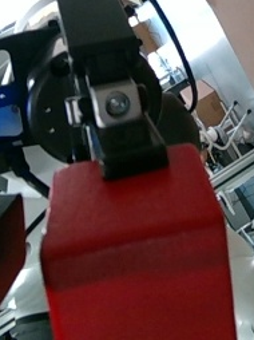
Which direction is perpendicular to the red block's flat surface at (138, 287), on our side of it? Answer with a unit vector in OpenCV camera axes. x=0.04, y=0.42, z=-0.90
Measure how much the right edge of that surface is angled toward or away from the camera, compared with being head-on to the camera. 5 deg away from the camera
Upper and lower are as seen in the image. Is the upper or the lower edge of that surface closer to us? the upper edge
